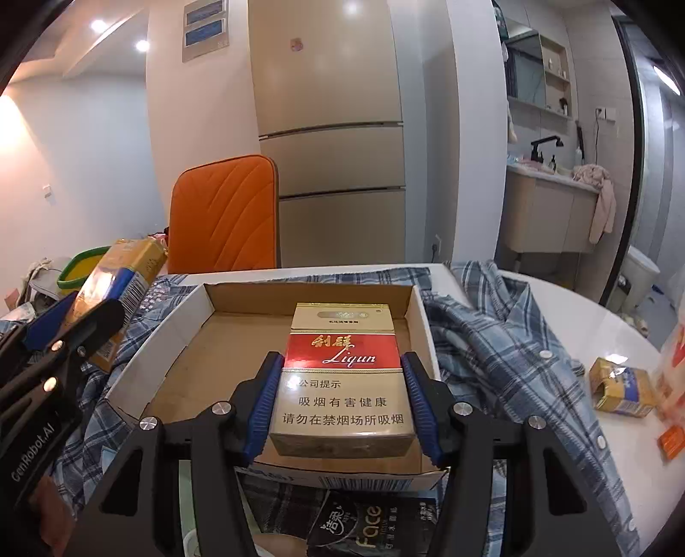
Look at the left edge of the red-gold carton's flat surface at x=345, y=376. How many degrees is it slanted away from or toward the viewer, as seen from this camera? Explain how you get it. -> Normal (right, down, forward): (0.02, -0.86, -0.50)
Result: 2° toward
